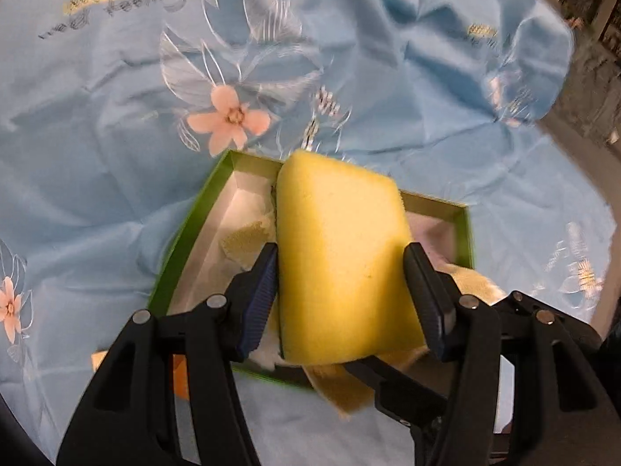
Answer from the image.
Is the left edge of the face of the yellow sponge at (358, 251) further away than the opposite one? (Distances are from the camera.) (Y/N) N
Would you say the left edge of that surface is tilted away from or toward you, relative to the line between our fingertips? Toward me.
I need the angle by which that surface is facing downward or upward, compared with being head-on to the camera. 14° upward.
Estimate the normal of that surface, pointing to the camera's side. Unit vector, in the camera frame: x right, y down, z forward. [0.38, -0.26, -0.89]
